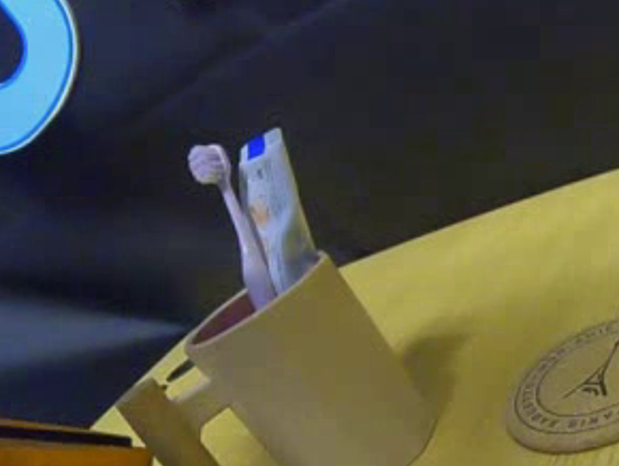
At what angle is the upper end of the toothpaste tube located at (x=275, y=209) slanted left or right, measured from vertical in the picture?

17° left

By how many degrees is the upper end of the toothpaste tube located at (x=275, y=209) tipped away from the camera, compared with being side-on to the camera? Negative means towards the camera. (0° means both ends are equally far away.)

4

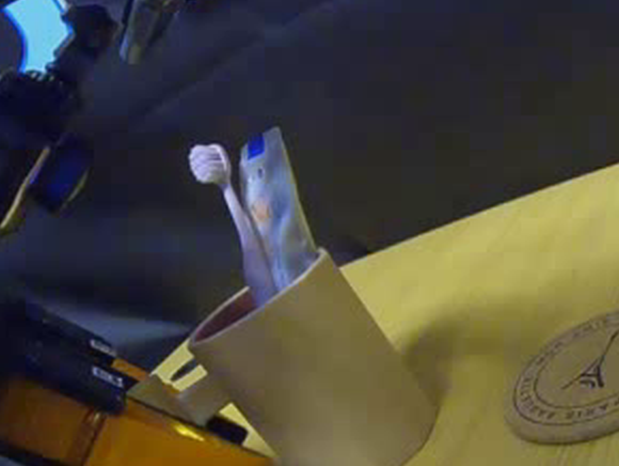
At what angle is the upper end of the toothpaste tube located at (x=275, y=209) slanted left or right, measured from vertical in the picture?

17° left

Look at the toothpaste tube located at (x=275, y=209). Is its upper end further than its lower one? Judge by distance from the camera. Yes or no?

yes

